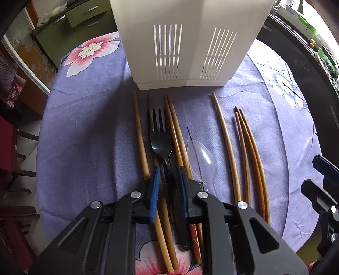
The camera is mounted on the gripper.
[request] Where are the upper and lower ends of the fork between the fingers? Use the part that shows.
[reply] (152, 108) and (188, 250)
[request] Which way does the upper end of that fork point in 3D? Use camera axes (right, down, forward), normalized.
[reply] (-0.24, -0.93, 0.26)
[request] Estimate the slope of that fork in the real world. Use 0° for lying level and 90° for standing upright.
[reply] 1 degree
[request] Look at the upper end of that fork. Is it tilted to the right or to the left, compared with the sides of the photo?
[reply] Left
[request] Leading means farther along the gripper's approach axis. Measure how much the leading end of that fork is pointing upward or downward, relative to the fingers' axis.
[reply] 59 degrees up
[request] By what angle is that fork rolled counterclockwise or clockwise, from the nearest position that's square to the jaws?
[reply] 16 degrees CCW
